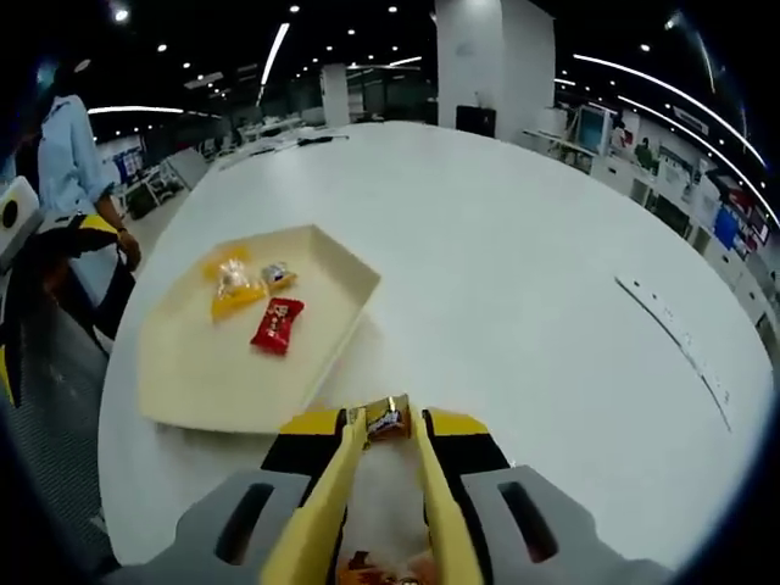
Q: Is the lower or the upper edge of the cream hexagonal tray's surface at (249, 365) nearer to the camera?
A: lower
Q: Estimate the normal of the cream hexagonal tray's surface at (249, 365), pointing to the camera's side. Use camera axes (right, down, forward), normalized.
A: x=-0.04, y=-0.72, z=-0.69
